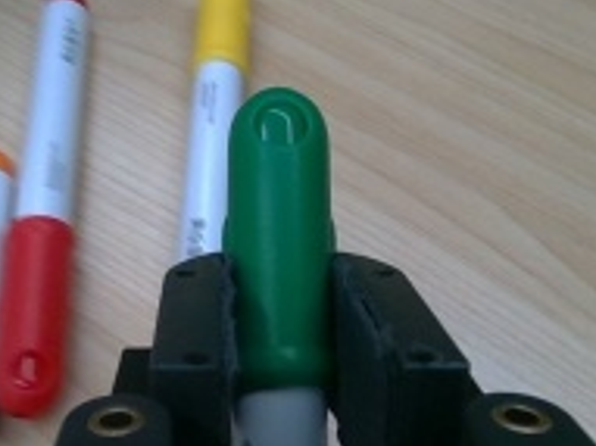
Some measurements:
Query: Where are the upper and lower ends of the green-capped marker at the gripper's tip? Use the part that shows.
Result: (282, 88) and (285, 391)
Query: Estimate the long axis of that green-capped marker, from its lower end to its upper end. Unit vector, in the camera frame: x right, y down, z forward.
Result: (-0.02, -0.94, 0.35)
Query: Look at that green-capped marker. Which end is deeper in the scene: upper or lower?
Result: upper
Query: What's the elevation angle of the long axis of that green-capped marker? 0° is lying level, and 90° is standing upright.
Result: 13°
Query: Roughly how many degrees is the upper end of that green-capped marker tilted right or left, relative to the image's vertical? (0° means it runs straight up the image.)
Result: 1° left
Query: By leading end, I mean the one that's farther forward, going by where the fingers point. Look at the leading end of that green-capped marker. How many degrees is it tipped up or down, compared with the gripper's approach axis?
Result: 56° up
